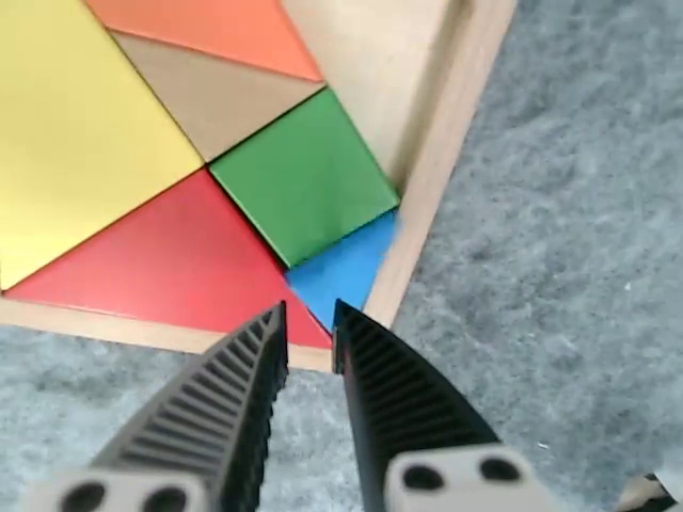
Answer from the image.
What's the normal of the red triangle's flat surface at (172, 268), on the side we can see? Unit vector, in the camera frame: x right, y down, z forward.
[0.04, 0.49, -0.87]
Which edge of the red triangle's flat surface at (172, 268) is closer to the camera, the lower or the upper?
upper
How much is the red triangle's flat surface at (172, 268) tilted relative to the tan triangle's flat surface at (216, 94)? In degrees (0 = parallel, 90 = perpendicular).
4°
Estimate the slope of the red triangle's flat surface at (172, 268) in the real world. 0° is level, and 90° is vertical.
2°
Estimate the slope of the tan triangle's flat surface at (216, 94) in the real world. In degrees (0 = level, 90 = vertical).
3°
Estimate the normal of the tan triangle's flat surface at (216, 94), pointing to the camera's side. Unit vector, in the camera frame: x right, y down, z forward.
[0.07, 0.43, -0.90]
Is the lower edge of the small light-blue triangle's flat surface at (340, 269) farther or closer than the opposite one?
farther
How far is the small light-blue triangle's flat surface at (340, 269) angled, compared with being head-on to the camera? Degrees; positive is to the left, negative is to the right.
-7
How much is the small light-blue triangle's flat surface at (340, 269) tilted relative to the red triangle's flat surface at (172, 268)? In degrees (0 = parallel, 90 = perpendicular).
4°
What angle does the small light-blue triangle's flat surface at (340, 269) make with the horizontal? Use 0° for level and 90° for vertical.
2°
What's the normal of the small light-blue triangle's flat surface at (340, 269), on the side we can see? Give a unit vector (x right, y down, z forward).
[0.11, 0.46, -0.88]
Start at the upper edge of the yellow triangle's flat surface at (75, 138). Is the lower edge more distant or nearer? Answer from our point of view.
more distant
